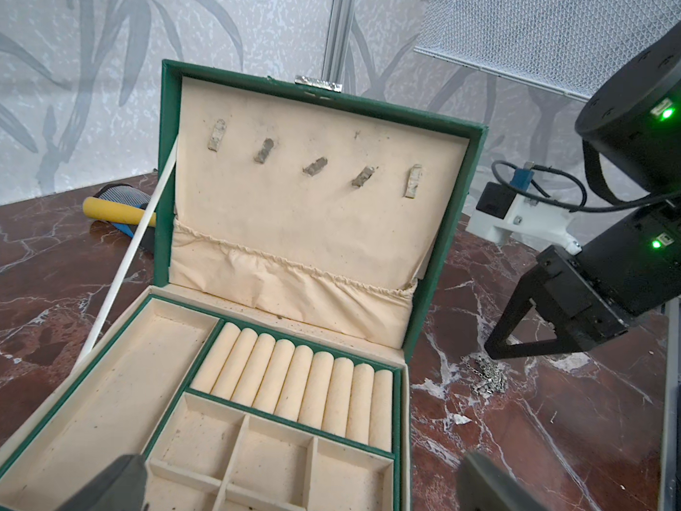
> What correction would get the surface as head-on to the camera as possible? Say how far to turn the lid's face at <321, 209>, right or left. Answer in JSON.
{"turn": "right", "degrees": 6}
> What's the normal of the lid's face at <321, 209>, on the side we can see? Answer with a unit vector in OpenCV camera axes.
[-0.05, 0.22, -0.97]
